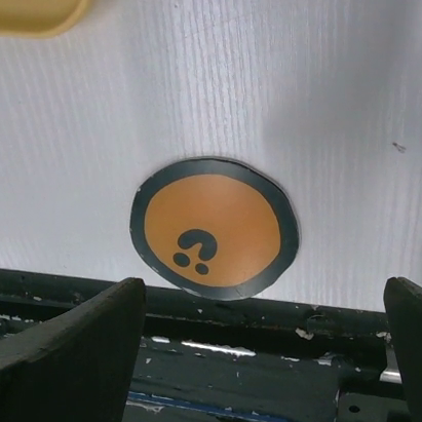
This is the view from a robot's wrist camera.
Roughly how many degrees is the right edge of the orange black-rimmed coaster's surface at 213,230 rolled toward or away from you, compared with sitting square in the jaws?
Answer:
Toward by 13°
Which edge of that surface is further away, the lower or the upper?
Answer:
Lower
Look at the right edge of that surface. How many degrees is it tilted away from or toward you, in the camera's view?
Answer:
Toward by 22°
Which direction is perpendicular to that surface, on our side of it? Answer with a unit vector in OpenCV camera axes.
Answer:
x=-0.33, y=0.47, z=-0.82
